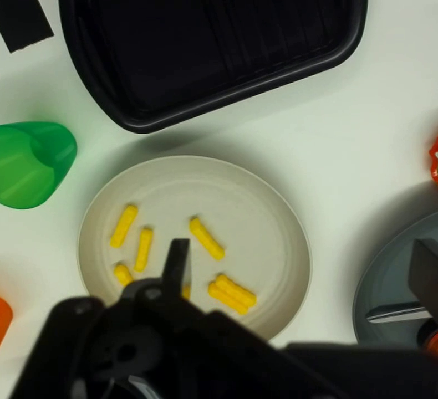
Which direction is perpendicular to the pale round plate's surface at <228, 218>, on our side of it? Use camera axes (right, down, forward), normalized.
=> x=-0.09, y=0.40, z=-0.91
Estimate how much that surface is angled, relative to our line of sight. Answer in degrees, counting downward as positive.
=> 26
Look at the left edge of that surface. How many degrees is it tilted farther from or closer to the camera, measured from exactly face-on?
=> farther from the camera by 4°
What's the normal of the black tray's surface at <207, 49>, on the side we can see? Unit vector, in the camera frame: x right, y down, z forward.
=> x=-0.09, y=0.38, z=-0.92
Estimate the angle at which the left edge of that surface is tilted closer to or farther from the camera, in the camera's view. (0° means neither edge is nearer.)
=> farther from the camera by 7°
